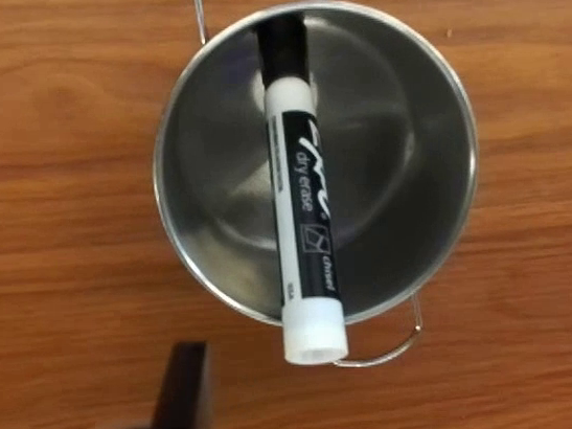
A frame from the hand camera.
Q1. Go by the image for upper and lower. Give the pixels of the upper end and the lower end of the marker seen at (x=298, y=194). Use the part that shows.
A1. (x=279, y=15) and (x=317, y=364)

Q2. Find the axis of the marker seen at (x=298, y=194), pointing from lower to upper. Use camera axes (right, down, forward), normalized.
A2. x=-0.09, y=-0.85, z=0.51

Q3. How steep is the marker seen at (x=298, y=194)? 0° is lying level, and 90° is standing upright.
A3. 46°.

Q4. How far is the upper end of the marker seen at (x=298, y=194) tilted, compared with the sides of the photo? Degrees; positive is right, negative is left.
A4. -6

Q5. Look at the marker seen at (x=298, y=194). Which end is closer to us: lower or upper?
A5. Lower.

